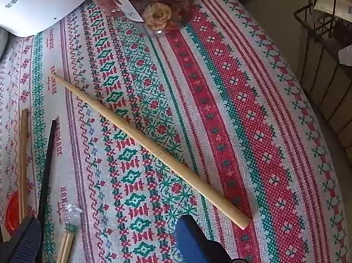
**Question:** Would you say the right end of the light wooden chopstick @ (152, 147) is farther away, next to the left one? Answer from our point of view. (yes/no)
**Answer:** No

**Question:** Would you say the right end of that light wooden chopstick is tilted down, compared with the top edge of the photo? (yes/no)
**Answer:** Yes

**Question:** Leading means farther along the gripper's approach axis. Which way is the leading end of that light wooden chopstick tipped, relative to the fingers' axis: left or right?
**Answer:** Left

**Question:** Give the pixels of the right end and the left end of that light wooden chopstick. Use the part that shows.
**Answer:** (247, 225) and (51, 73)

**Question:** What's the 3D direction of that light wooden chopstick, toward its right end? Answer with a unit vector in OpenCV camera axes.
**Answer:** [0.75, 0.51, -0.42]

